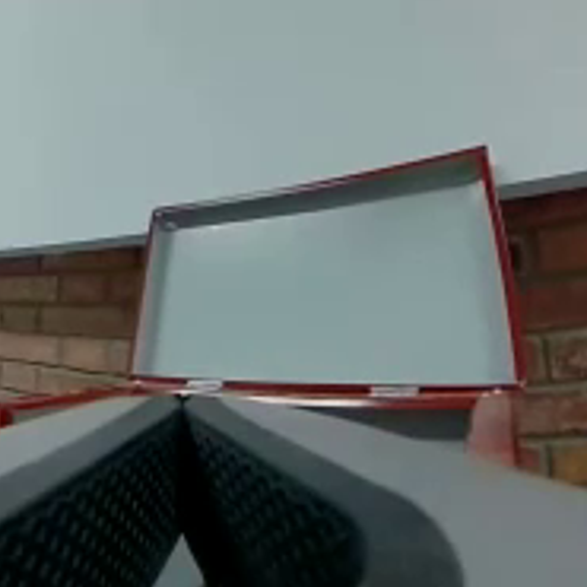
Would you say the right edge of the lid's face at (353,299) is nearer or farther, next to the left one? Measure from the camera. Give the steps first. Normal (right, down, forward): (-0.39, -0.21, -0.90)
Result: Nearer
